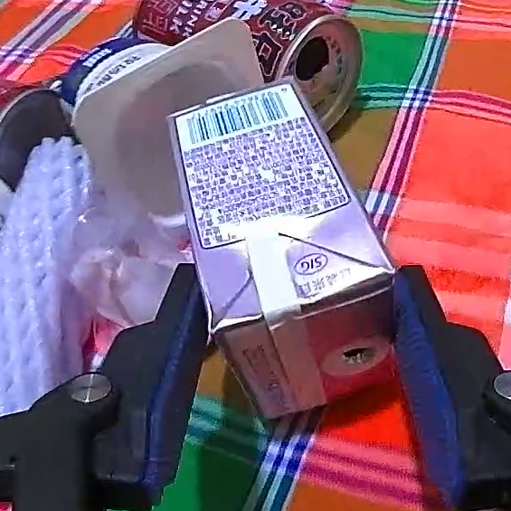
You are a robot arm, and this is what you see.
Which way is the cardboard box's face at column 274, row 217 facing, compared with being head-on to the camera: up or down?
up
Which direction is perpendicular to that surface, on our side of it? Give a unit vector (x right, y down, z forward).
(-0.25, -0.50, -0.83)
